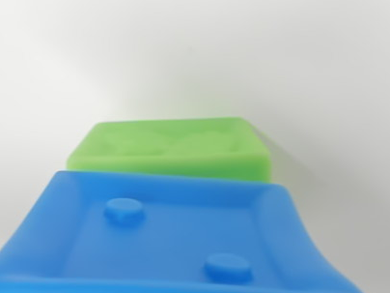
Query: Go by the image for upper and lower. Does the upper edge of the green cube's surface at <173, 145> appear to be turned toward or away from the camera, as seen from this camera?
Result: away from the camera
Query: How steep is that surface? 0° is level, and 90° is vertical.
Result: 87 degrees
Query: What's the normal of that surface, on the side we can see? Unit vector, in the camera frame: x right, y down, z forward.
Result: x=-0.02, y=-0.96, z=-0.26
